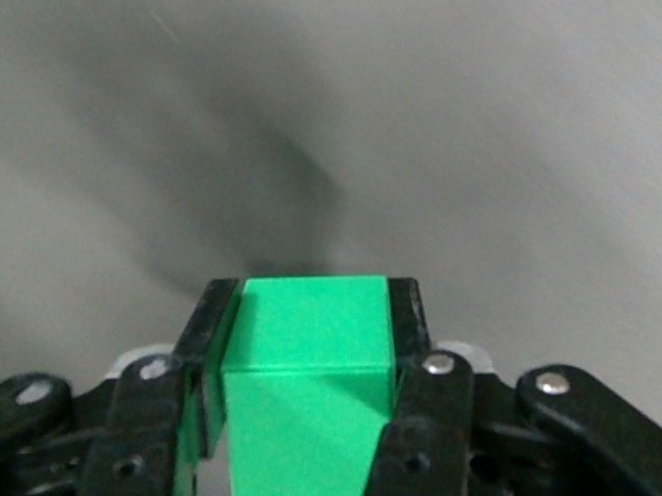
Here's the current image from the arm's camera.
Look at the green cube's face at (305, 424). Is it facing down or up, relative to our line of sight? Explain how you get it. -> Normal (right, down, forward): x=-0.01, y=0.49, z=-0.87
Result: Down
